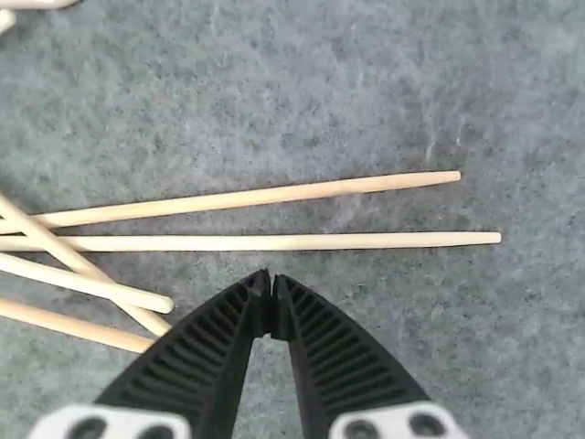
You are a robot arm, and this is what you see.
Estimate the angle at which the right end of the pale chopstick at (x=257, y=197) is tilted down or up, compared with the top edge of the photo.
6° up

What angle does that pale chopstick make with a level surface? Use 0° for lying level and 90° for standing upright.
0°

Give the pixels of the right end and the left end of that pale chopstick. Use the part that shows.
(x=460, y=174) and (x=33, y=222)

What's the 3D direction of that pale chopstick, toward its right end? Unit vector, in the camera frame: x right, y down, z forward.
(0.99, -0.11, 0.01)

